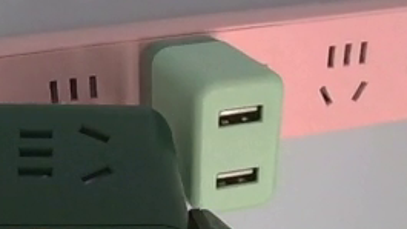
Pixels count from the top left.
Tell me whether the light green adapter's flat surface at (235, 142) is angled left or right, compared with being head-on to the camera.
right
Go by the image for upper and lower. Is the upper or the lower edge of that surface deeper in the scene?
the lower edge
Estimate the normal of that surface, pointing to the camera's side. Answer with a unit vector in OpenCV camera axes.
x=0.40, y=0.30, z=-0.87
